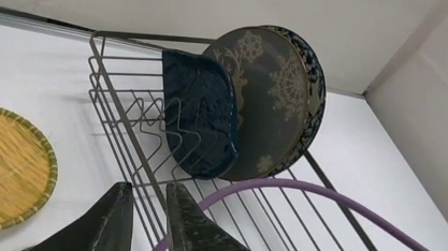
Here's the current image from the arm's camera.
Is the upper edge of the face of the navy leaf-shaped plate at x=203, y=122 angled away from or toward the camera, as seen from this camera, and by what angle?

2° toward.

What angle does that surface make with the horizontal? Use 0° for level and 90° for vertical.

85°.

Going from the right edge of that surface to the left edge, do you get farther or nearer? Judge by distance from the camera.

Farther.

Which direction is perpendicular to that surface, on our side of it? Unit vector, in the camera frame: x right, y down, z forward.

(-0.68, 0.03, -0.74)

